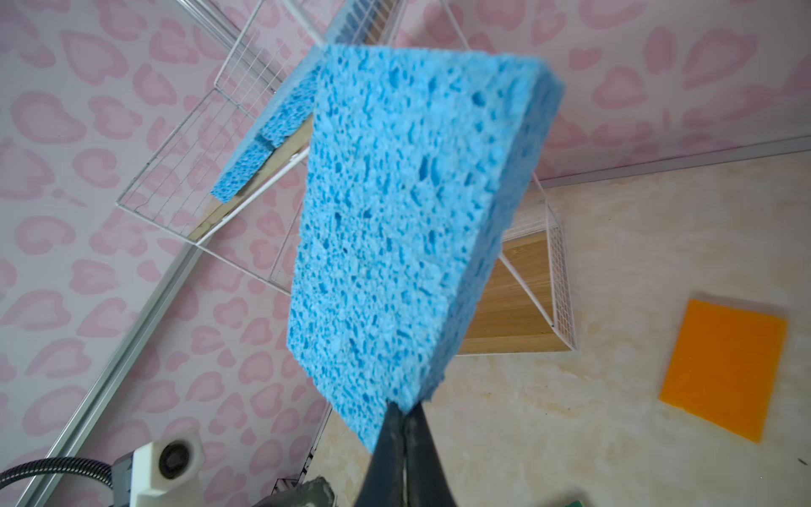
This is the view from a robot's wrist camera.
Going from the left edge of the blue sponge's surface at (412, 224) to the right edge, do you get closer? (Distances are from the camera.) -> yep
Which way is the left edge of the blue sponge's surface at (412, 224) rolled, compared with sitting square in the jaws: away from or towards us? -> away
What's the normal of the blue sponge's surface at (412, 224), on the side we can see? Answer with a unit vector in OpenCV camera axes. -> x=-0.66, y=0.11, z=-0.74
